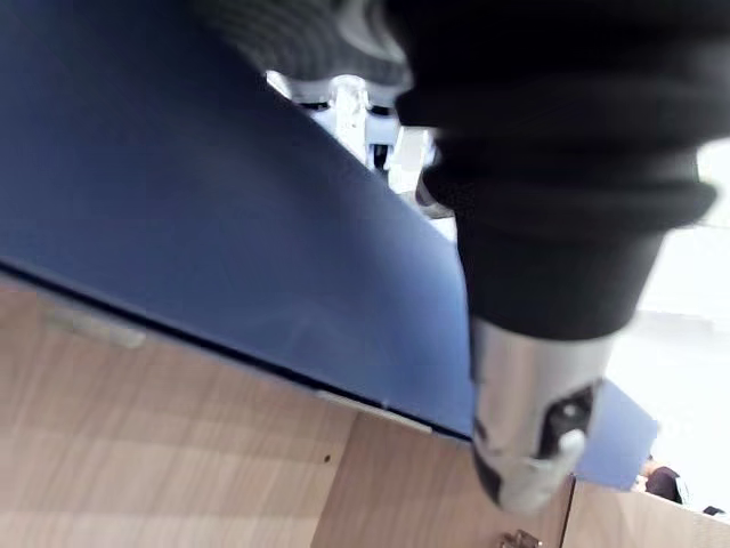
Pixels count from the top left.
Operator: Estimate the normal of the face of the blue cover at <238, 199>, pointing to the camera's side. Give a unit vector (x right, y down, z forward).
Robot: (0.52, 0.11, -0.85)
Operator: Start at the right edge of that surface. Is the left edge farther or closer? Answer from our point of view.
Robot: closer
